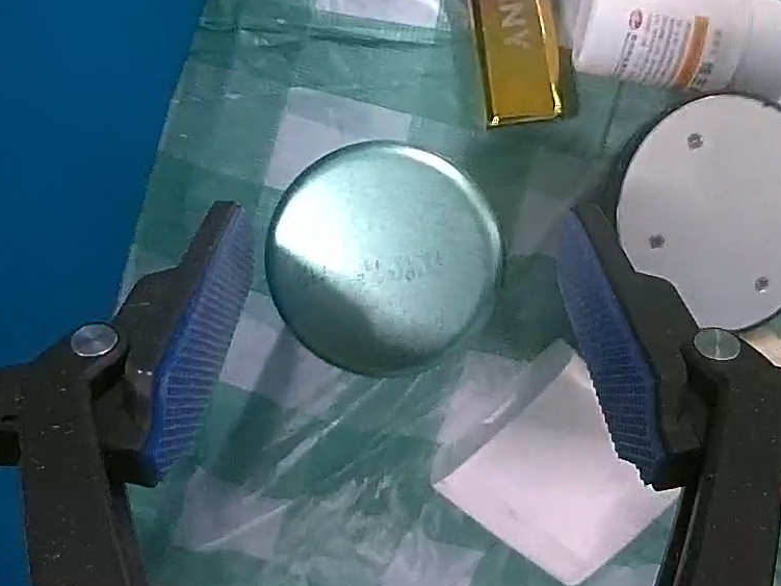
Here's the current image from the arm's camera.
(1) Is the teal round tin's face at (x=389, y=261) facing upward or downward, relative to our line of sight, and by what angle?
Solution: down by 4 degrees
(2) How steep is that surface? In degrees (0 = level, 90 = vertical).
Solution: 1 degree
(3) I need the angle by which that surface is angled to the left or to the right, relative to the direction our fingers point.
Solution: left by 7 degrees
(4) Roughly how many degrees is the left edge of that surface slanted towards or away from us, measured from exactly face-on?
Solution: away by 7 degrees
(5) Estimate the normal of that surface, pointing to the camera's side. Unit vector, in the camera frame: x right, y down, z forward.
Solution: [-0.12, 0.11, -0.99]
